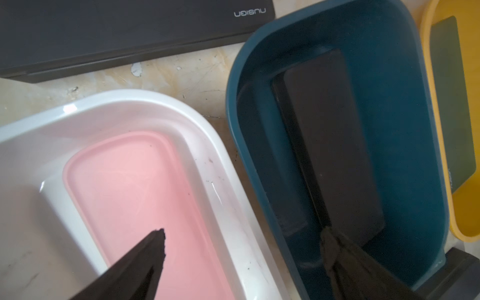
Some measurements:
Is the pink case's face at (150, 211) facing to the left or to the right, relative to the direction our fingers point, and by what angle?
19° right
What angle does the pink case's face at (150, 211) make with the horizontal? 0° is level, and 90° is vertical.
5°
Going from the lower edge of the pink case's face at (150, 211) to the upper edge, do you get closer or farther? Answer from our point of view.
closer
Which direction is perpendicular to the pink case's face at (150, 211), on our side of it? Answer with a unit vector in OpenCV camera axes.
(0.29, 0.07, -0.96)
